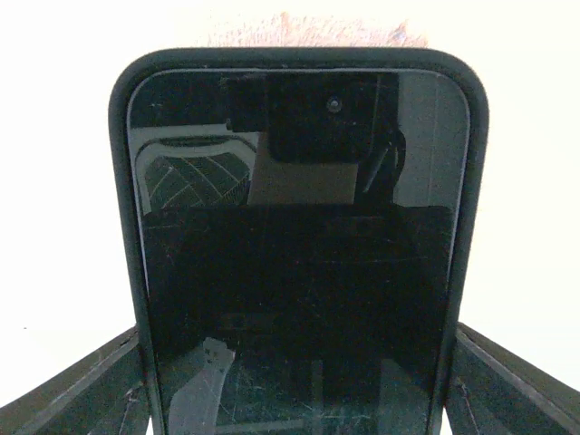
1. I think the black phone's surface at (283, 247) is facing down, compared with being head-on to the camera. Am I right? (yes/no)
Yes
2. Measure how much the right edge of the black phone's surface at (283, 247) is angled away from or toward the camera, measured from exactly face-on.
3° toward
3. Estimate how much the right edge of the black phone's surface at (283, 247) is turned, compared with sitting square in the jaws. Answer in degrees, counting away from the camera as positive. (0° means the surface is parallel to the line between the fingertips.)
-1
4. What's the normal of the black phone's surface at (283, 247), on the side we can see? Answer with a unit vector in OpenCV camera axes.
[-0.03, 0.26, -0.97]
